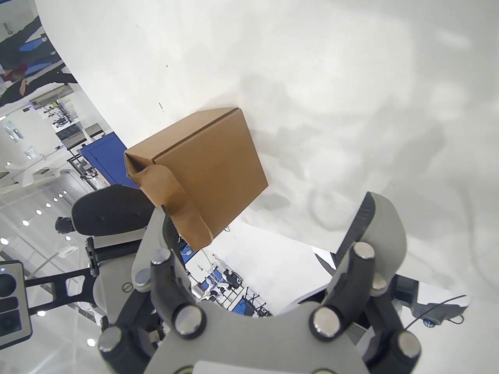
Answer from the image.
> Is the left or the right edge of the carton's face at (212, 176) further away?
Right.
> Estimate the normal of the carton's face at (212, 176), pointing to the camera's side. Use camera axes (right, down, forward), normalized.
x=0.64, y=0.16, z=-0.75
